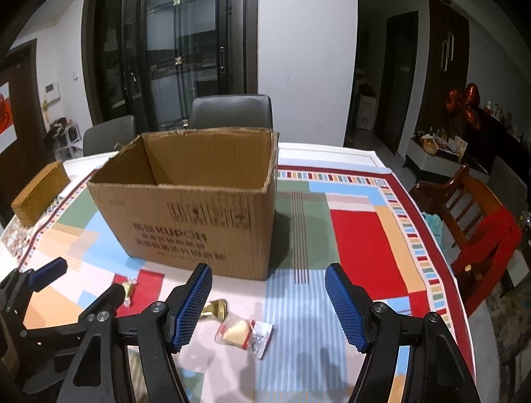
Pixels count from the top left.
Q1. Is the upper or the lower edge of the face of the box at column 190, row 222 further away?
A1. Lower.

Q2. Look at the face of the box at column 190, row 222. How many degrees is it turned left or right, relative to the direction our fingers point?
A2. 7 degrees left.

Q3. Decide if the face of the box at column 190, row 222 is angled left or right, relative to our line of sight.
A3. Left.

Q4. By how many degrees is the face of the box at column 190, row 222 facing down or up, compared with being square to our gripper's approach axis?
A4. 28 degrees down.

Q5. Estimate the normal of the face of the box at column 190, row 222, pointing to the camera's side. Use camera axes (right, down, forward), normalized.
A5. (-0.12, 0.64, -0.76)

